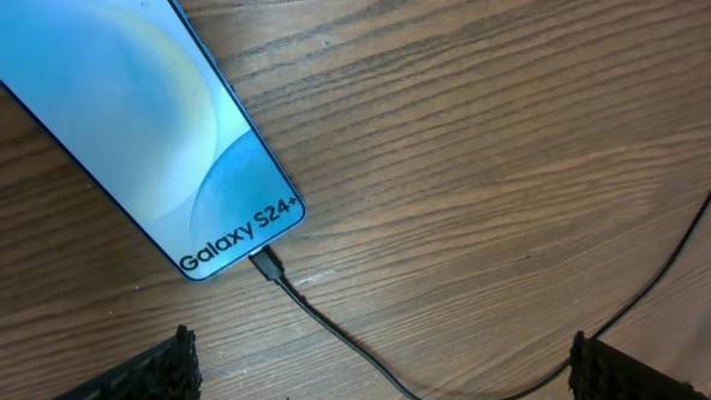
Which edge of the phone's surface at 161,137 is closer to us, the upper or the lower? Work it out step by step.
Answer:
Normal (right, down, forward): x=0.28, y=0.33, z=-0.90
Result: The upper edge
